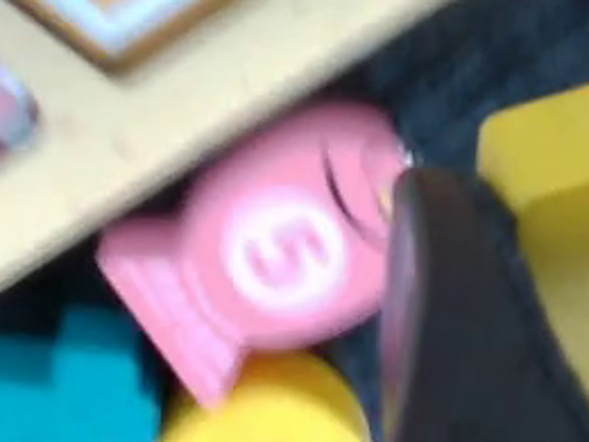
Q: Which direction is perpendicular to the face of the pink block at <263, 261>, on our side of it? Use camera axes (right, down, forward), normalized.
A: (0.00, 0.37, -0.93)
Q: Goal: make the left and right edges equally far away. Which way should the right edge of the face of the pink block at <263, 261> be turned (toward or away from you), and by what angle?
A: Turn it 1° away from me
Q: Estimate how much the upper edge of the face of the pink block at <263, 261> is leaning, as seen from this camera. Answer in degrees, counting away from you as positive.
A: -23
